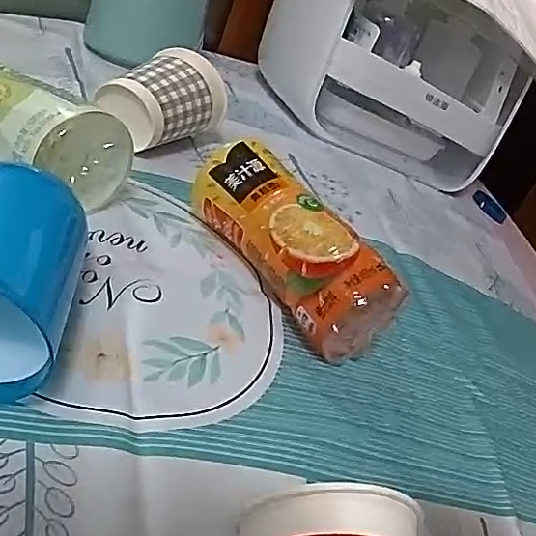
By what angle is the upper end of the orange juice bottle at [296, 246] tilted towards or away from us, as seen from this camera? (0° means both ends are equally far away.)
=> away from us by 29 degrees
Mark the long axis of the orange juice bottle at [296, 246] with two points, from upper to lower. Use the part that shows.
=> [209, 159] and [375, 341]
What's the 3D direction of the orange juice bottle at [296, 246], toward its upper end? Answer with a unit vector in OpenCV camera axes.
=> (-0.58, -0.67, 0.46)
